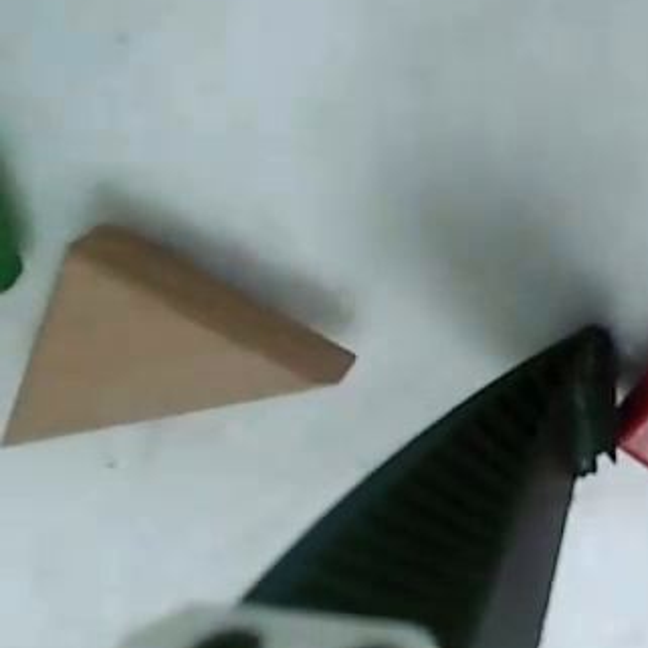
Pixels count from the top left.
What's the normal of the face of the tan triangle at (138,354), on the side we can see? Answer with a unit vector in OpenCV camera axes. [-0.36, 0.53, -0.76]
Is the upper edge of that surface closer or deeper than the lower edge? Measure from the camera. closer
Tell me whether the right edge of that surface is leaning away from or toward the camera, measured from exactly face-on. toward the camera
